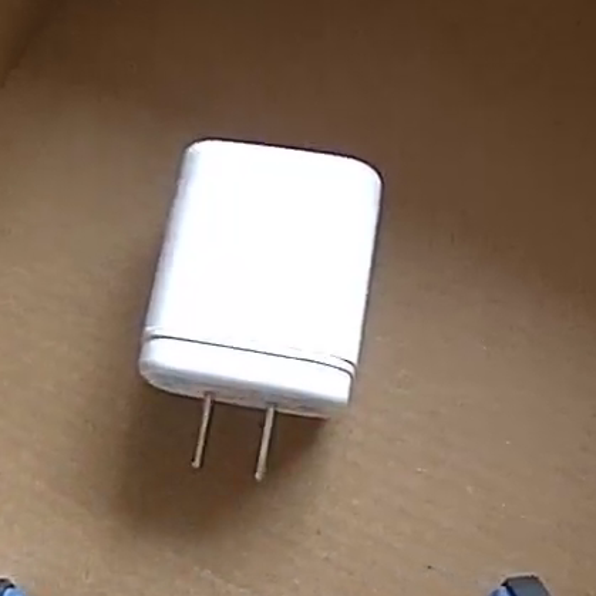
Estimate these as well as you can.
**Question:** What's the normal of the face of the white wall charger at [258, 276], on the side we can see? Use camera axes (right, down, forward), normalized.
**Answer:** x=0.02, y=-0.27, z=-0.96

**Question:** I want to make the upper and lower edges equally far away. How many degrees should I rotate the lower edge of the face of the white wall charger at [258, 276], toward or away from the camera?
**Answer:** turn it 17° away from the camera

